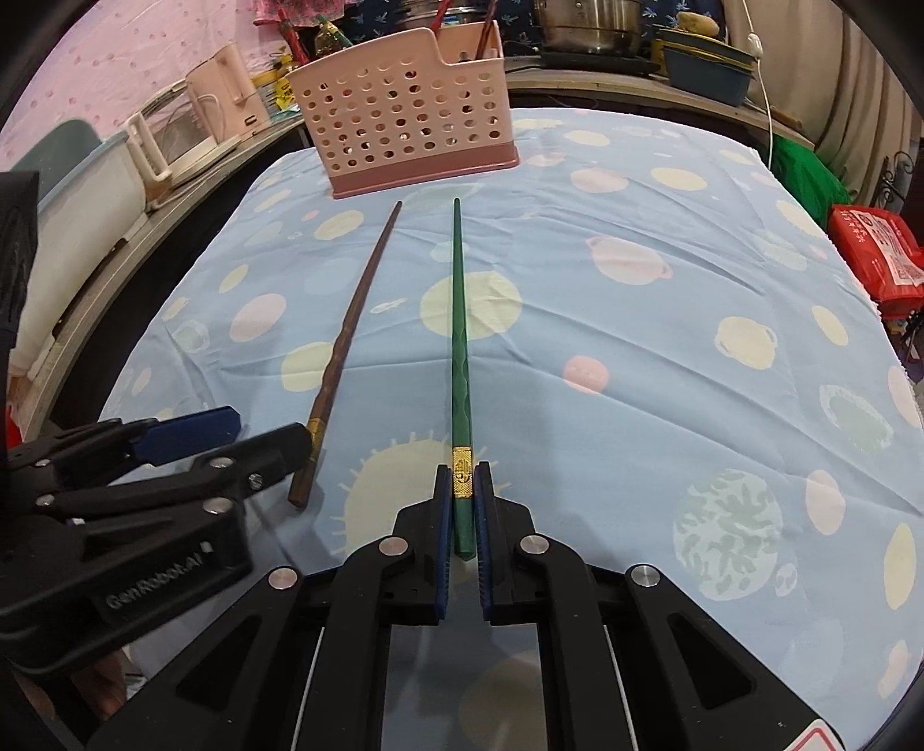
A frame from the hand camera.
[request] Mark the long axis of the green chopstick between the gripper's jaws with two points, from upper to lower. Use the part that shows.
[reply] (x=456, y=198) and (x=465, y=561)
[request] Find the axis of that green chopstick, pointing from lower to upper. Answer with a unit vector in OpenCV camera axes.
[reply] x=-0.02, y=-0.79, z=0.61
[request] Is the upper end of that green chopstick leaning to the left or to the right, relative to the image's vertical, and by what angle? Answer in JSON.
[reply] {"direction": "left", "degrees": 1}
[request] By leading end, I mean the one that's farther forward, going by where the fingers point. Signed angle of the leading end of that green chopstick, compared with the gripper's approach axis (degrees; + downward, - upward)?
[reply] -39
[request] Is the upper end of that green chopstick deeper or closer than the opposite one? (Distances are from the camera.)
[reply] deeper
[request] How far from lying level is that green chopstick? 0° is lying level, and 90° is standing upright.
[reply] 2°
